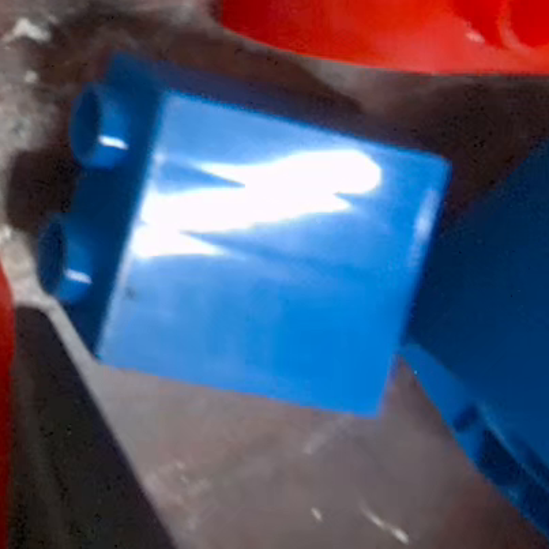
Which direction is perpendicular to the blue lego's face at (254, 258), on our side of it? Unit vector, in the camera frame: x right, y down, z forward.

x=0.49, y=0.43, z=-0.76

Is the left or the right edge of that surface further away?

Right.

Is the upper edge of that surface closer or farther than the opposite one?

Closer.

